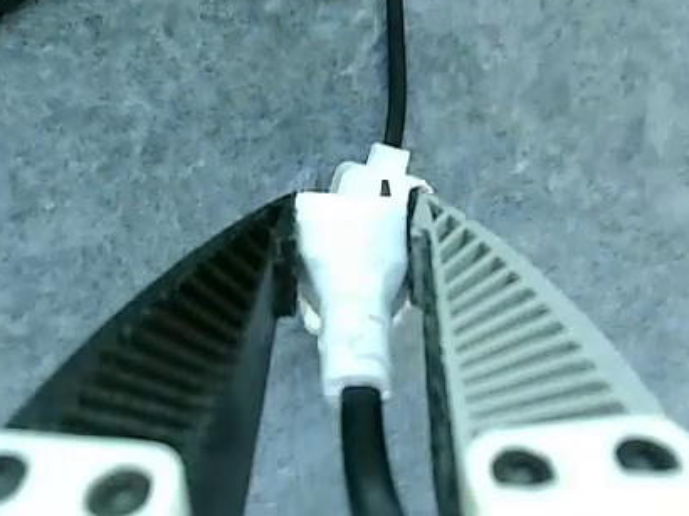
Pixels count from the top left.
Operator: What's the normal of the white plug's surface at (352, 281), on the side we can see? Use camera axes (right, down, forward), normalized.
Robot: x=0.03, y=-0.59, z=-0.81
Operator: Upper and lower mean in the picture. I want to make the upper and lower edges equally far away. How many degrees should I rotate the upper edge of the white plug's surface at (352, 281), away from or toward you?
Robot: turn it 34 degrees toward me
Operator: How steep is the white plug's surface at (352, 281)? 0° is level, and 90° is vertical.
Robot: 52 degrees
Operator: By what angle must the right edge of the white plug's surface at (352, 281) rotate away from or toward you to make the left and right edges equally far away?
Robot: turn it 2 degrees toward me
